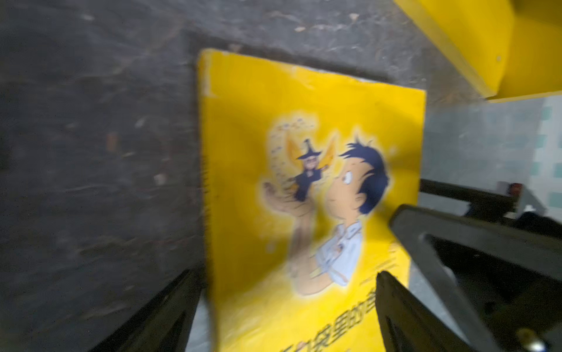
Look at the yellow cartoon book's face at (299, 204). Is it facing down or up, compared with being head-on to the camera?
down
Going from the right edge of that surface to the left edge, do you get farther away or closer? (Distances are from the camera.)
closer
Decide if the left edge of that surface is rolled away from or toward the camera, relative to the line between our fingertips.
toward
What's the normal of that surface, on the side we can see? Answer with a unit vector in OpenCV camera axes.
x=0.43, y=0.13, z=-0.89
